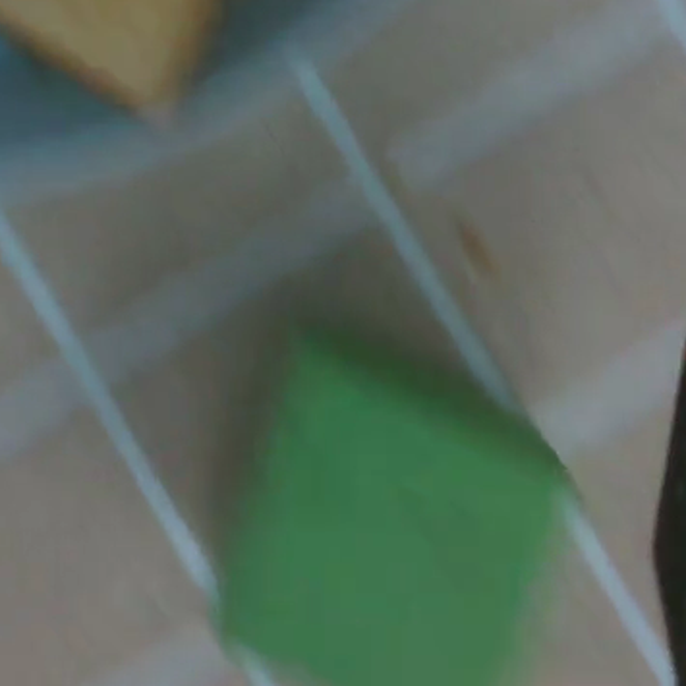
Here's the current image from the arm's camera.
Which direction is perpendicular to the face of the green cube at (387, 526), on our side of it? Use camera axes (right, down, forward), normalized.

[0.06, 0.19, -0.98]

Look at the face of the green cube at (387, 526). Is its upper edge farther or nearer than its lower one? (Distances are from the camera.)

nearer

